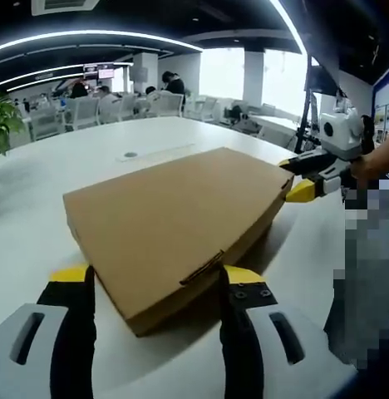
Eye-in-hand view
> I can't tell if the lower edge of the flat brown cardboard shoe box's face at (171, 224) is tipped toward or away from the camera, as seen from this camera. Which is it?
Toward.
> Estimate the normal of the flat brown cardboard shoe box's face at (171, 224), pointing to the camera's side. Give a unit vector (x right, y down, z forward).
[0.13, -0.81, -0.57]
